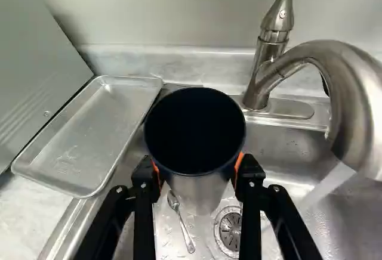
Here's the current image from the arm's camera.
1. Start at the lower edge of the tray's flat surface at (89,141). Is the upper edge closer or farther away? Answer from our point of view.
Farther away
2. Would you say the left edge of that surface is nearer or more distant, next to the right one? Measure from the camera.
More distant
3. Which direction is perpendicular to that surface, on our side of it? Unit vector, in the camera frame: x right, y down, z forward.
[-0.10, -0.57, -0.81]
